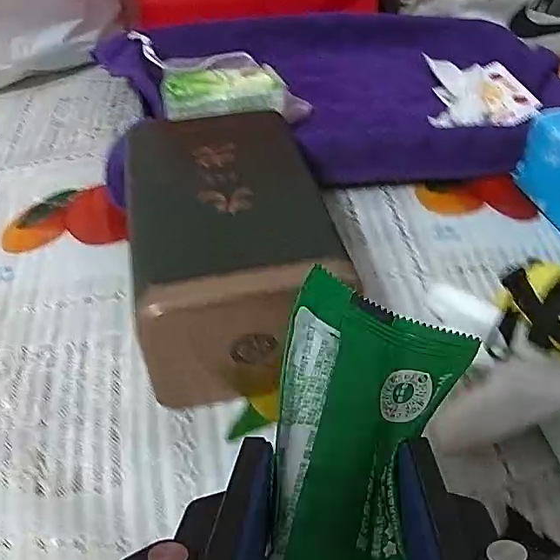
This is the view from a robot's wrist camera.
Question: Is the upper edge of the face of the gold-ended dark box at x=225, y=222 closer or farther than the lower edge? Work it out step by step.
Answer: Normal (right, down, forward): x=0.02, y=-0.68, z=-0.74
Result: farther

